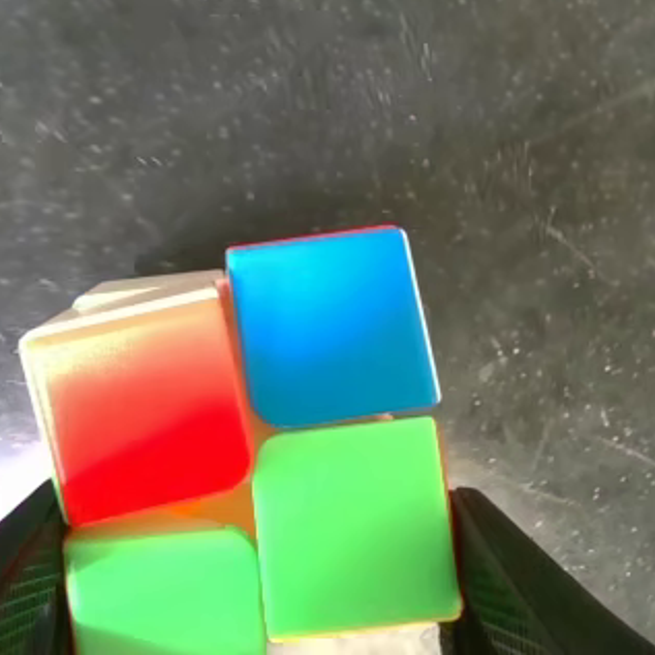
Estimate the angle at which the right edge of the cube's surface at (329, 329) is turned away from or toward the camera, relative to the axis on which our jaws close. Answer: 2° away from the camera.
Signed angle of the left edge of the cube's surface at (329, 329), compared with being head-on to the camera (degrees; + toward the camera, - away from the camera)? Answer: 8
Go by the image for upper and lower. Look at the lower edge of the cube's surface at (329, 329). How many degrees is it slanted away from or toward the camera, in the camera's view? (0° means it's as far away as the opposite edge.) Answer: 3° toward the camera.
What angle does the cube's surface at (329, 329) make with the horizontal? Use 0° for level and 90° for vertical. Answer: 4°.
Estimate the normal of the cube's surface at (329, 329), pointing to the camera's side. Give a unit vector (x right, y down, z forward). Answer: x=0.13, y=-0.06, z=-0.99
